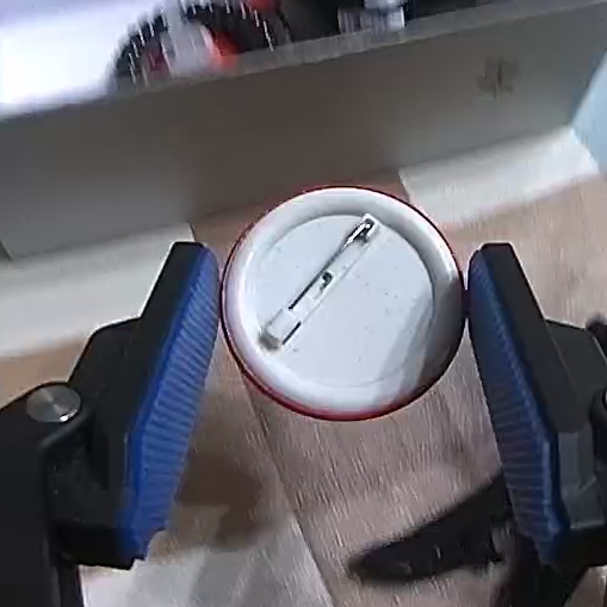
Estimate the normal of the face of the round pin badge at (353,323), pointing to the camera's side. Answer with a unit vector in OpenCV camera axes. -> x=-0.03, y=-0.22, z=-0.97
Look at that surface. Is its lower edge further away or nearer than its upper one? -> nearer
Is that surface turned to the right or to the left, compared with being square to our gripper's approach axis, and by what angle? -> 0 deg
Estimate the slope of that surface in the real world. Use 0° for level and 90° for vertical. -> 10 deg
